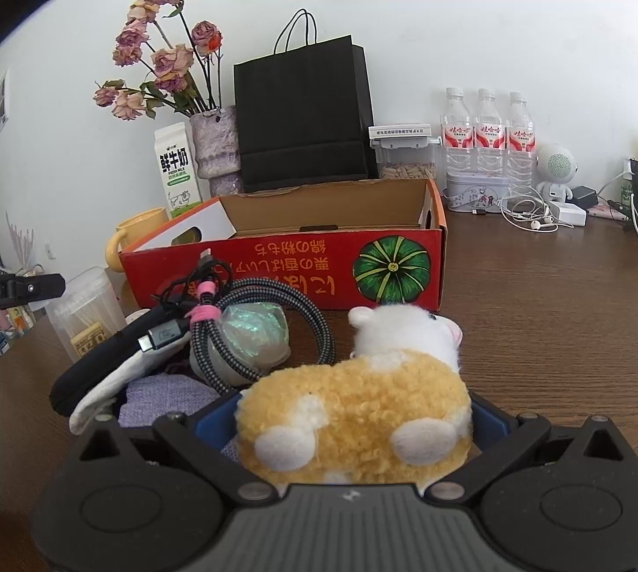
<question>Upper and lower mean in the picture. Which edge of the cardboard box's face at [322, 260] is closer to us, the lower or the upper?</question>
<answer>The upper edge.</answer>
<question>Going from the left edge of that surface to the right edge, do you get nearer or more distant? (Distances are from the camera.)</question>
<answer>Nearer.</answer>
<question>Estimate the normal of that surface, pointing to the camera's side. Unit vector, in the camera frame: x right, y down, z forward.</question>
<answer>[-0.25, 0.50, -0.83]</answer>
